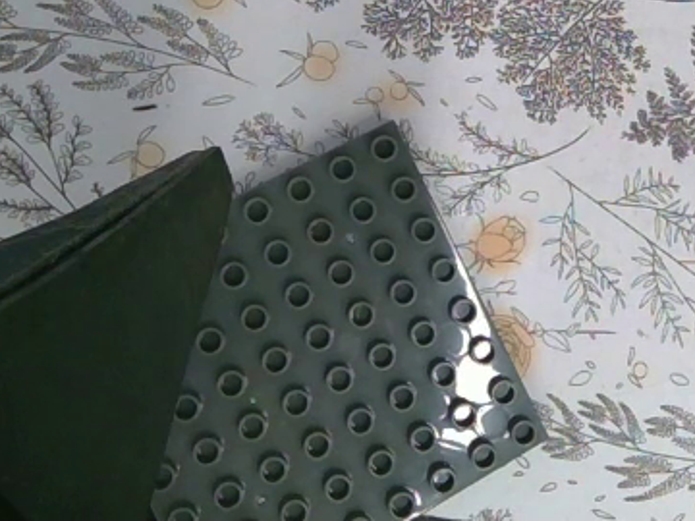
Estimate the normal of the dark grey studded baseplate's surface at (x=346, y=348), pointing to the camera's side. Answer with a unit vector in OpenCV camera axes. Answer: x=0.04, y=0.13, z=-0.99
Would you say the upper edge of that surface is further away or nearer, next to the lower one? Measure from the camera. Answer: nearer
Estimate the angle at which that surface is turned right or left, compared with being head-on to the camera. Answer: right by 2 deg
